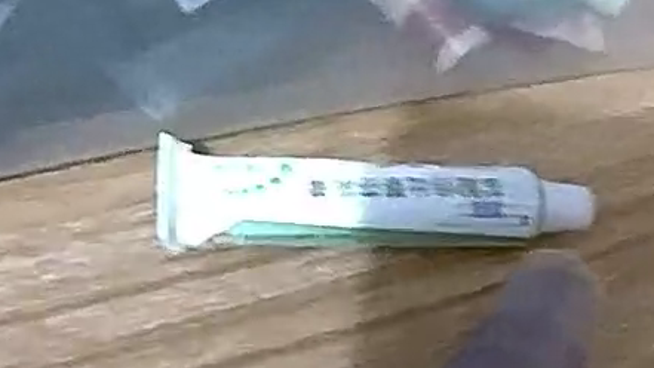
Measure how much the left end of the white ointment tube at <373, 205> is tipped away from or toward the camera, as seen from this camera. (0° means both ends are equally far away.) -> Toward the camera by 10 degrees
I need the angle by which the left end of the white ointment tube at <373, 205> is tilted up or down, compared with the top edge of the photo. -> Up by 2 degrees
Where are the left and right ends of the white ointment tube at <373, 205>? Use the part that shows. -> <153, 198> and <593, 213>
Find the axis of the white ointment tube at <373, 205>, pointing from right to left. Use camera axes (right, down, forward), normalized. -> (-0.99, -0.04, -0.12)
